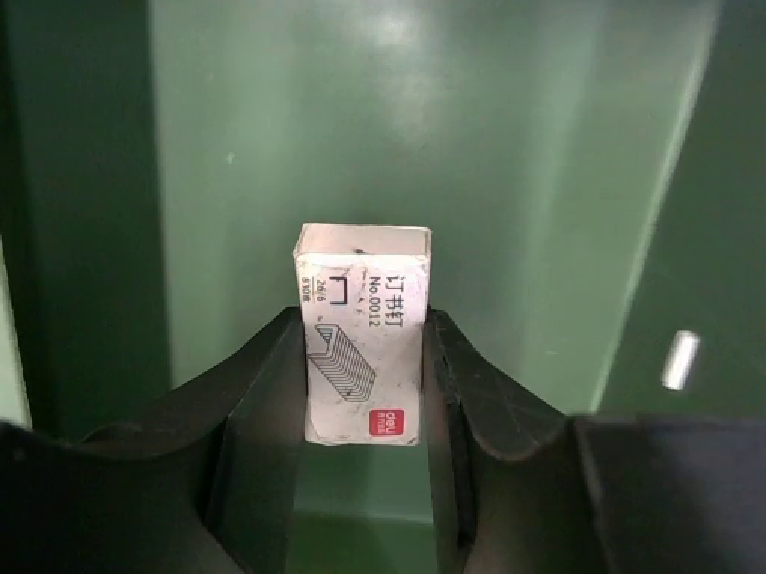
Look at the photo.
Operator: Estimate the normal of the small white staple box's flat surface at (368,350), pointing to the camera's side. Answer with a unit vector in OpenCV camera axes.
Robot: x=-0.01, y=0.48, z=-0.88
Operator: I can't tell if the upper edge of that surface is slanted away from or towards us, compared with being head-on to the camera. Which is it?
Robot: Towards
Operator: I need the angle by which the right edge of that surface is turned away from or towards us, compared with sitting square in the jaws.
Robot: Towards by 1 deg
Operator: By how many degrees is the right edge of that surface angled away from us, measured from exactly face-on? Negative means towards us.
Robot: -2
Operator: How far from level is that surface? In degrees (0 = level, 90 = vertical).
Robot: 5 deg
